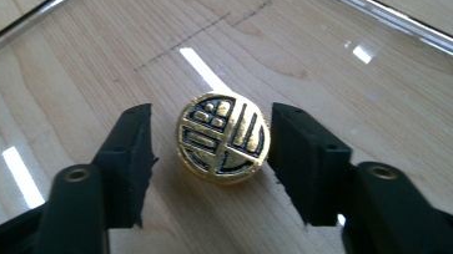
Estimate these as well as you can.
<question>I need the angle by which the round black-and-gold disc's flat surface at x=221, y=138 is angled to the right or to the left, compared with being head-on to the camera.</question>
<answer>6 degrees right</answer>
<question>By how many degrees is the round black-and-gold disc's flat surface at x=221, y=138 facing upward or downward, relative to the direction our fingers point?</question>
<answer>38 degrees up</answer>
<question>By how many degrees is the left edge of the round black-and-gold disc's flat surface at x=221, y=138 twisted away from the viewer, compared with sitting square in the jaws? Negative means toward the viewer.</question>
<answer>2</answer>
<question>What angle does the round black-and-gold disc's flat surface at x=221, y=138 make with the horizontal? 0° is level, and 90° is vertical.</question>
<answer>6 degrees</answer>
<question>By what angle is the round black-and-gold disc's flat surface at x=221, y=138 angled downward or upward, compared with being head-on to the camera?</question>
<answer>14 degrees up</answer>
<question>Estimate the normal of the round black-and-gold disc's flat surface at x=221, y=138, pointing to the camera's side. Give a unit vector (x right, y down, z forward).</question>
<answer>[0.12, -0.28, -0.95]</answer>
